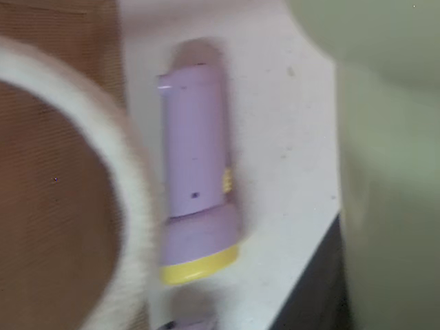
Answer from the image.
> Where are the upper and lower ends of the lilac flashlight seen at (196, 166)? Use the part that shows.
(192, 65) and (201, 277)
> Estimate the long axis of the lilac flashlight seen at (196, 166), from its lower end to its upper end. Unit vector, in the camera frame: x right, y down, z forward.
x=-0.14, y=-0.99, z=-0.01
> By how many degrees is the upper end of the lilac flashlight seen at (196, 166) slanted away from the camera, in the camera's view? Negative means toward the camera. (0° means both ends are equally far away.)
0
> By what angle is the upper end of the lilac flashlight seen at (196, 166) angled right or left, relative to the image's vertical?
3 degrees left.
